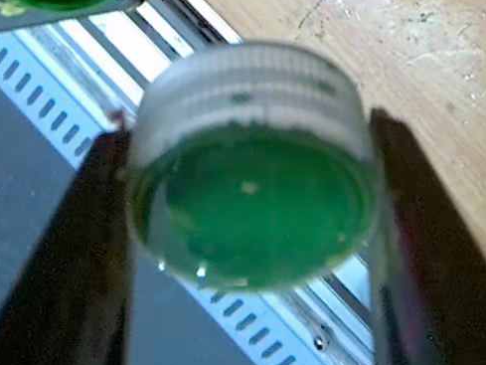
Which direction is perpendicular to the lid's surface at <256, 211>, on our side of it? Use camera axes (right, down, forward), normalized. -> x=-0.02, y=0.70, z=-0.72
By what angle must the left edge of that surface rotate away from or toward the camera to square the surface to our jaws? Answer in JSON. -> {"turn": "toward", "degrees": 2}
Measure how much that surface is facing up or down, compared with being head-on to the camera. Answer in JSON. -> {"direction": "down", "degrees": 46}
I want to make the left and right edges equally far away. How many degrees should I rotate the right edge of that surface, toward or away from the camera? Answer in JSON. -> {"turn": "away", "degrees": 1}
